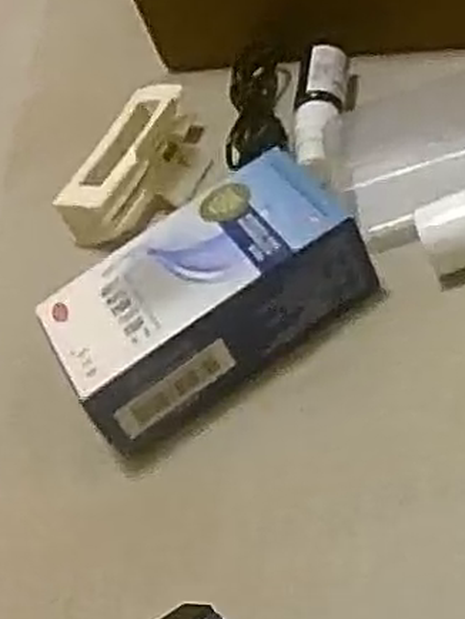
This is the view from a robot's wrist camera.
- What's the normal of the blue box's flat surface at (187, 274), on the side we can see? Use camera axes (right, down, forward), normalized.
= (-0.37, -0.65, -0.66)
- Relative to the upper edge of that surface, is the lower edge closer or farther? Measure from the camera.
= closer
